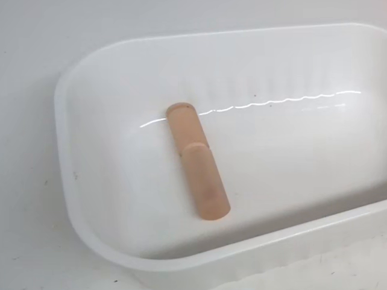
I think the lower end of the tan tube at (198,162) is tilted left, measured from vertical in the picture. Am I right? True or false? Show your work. Ends: lower (218,219); upper (177,103)
Result: false
